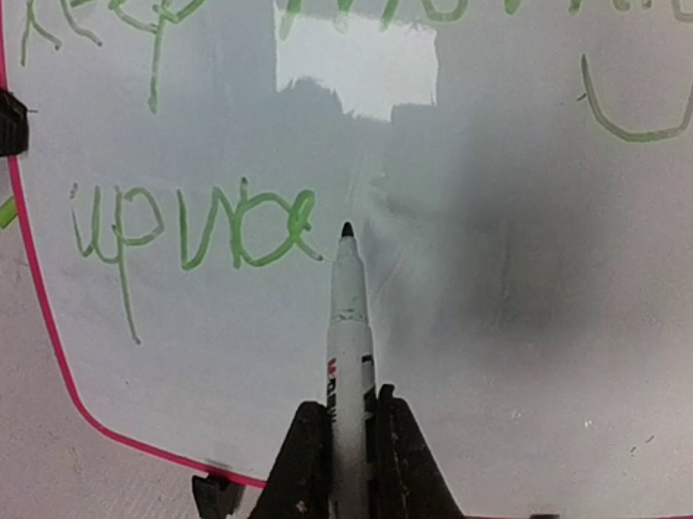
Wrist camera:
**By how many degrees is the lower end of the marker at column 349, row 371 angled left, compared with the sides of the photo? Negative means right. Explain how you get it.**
Ends: lower column 354, row 518; upper column 345, row 223
Result: -2

